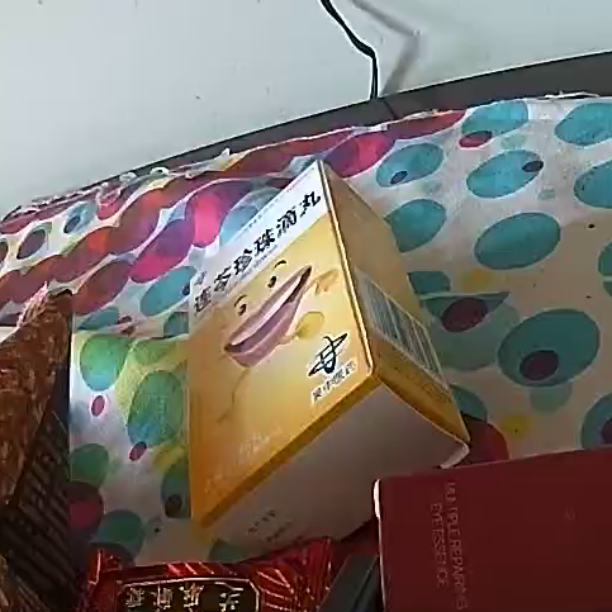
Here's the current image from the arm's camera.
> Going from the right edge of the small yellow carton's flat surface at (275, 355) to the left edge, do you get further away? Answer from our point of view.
Yep
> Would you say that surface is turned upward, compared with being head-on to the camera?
Yep
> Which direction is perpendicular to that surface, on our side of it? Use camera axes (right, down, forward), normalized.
x=-0.69, y=-0.54, z=-0.49
